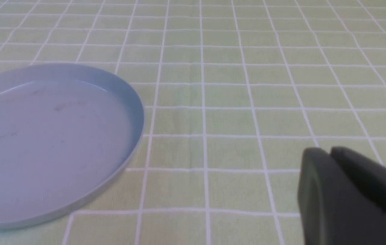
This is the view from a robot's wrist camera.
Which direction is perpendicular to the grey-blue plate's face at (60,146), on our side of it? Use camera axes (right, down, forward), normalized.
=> (0.01, -0.74, -0.67)
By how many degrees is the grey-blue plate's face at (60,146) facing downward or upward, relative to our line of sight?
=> Up by 46°.
